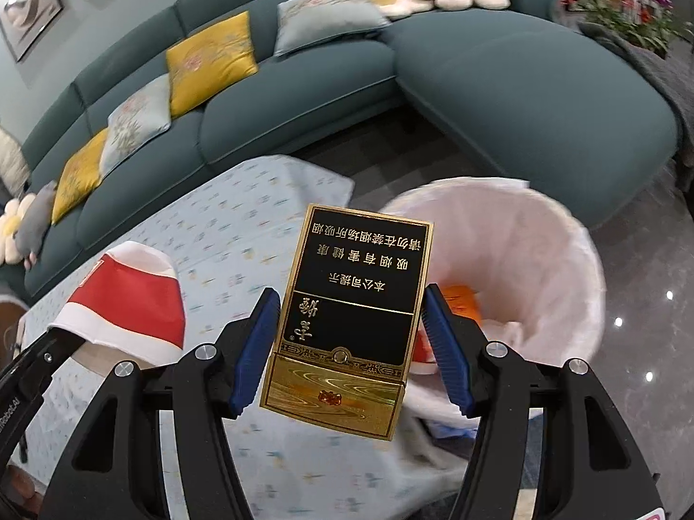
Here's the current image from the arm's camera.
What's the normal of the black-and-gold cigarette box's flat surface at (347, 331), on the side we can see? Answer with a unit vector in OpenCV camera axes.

[-0.14, -0.22, -0.97]

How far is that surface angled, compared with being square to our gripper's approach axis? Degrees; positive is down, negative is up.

-35

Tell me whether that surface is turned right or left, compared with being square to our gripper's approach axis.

Left

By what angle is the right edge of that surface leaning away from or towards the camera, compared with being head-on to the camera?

Towards by 8°

